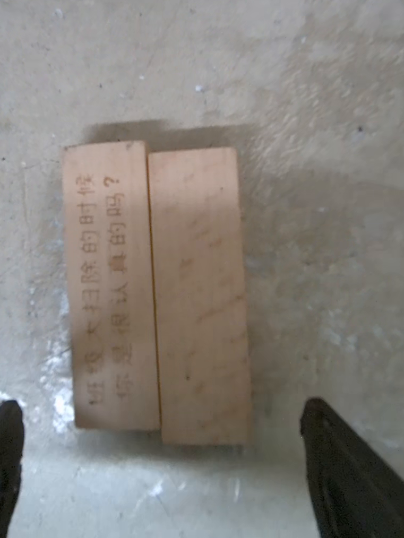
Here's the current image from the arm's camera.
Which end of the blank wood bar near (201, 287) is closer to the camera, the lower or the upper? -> The upper end.
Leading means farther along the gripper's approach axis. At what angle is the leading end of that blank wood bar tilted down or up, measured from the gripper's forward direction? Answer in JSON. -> {"direction": "up", "degrees": 62}
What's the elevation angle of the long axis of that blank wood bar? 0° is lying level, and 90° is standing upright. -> 0°.
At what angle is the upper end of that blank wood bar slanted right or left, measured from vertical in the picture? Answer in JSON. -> {"direction": "left", "degrees": 2}
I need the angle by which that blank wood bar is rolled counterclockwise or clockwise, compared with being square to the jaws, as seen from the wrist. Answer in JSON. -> {"direction": "counterclockwise", "degrees": 3}
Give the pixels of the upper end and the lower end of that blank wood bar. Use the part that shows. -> (195, 149) and (208, 444)
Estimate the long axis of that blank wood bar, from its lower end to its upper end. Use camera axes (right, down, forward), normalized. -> (-0.04, -0.99, -0.12)
